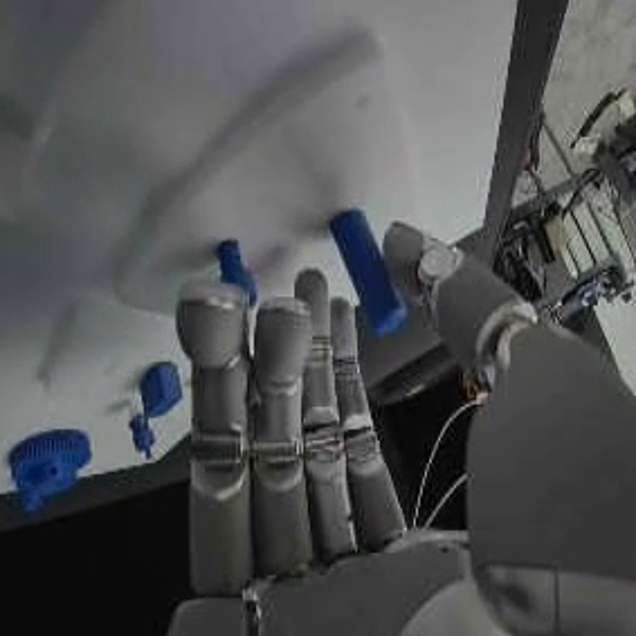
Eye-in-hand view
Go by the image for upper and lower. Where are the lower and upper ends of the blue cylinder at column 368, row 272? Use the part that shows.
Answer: column 394, row 330 and column 342, row 213
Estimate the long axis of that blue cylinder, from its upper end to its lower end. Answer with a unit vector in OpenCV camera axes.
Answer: (0.39, 0.82, -0.41)
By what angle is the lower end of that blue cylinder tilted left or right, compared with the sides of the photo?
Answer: 24° right
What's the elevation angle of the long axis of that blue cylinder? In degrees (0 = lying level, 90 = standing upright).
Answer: 87°
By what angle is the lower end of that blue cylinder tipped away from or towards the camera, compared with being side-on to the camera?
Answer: 27° towards the camera
